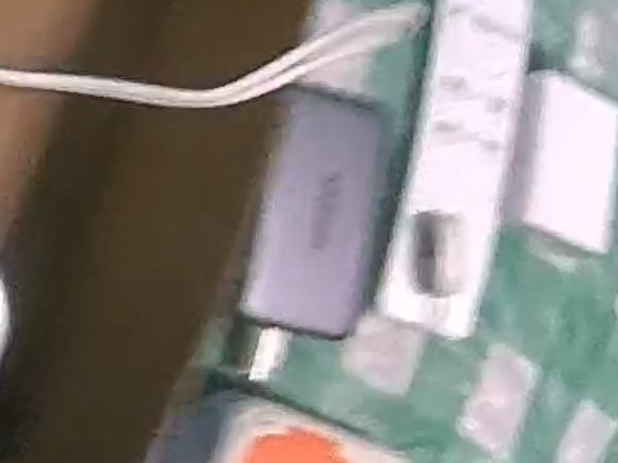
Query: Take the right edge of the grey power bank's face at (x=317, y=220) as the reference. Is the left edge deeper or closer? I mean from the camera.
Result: Closer.
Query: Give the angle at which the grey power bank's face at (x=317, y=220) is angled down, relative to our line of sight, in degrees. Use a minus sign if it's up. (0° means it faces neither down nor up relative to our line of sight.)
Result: 1
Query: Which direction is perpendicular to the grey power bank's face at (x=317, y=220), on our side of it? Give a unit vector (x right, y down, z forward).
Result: [0.45, 0.02, -0.89]
